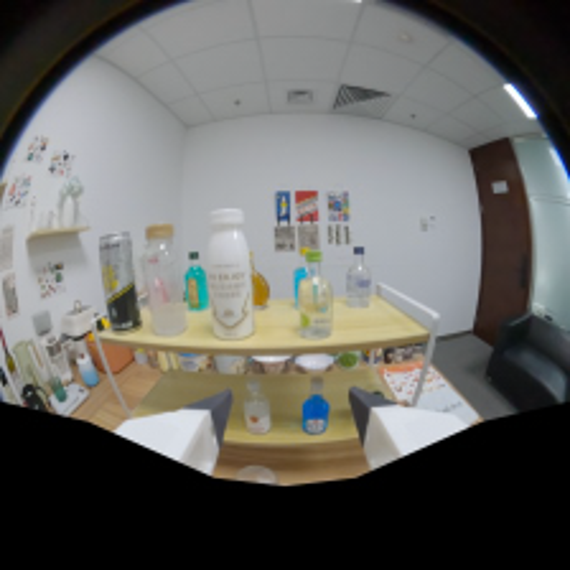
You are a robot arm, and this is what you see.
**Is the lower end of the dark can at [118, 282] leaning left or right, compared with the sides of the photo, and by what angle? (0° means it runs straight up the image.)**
7° right

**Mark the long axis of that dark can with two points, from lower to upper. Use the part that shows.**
[127, 330] and [115, 233]

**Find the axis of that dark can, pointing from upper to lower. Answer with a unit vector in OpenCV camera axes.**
(0.03, 0.98, 0.19)

